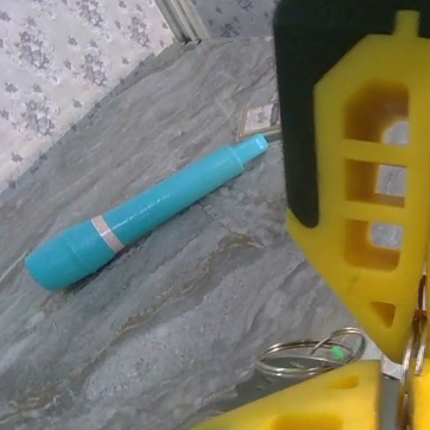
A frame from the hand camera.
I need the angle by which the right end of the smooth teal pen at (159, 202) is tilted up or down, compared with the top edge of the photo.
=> Up by 31 degrees
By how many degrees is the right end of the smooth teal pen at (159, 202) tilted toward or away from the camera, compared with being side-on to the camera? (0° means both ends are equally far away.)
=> Away by 3 degrees
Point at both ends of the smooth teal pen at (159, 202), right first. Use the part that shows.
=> (265, 140) and (32, 277)
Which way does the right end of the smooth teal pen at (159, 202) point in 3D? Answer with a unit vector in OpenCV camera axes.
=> x=0.83, y=-0.55, z=0.11
